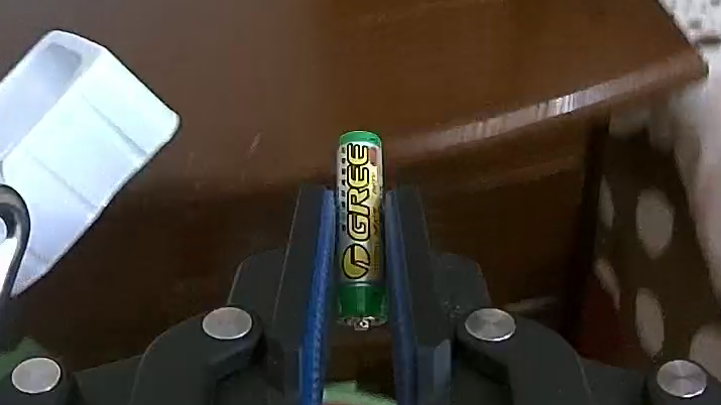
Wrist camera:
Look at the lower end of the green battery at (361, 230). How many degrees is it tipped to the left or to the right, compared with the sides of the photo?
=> To the left by 1 deg
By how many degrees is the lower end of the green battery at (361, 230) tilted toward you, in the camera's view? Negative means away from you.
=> 21
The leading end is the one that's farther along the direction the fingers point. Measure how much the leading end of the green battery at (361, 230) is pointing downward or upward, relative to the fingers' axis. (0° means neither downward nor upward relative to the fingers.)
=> Upward by 37 deg
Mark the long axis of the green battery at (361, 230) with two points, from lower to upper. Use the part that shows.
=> (360, 329) and (362, 131)
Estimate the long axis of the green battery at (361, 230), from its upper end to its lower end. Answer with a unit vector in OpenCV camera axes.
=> (-0.01, 0.92, -0.40)
